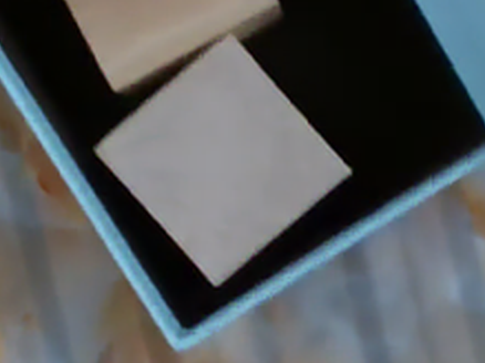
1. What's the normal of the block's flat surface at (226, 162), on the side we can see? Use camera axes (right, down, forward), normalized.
(-0.08, 0.05, -1.00)
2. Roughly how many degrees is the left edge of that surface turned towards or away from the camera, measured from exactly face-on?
5 degrees away from the camera
